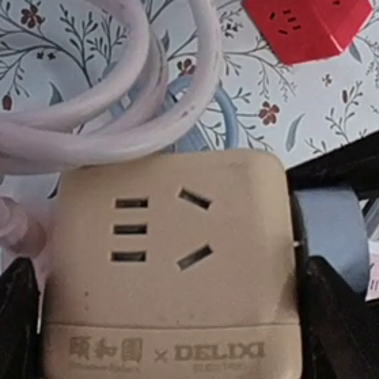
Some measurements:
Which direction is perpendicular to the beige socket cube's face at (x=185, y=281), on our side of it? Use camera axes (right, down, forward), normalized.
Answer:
[-0.09, -0.44, -0.89]
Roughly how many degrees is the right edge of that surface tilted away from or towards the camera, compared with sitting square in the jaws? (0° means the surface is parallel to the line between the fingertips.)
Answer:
Towards the camera by 7°.
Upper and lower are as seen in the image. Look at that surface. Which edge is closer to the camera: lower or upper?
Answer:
The lower edge.
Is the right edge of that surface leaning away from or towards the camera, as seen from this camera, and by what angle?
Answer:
Towards the camera by 5°.
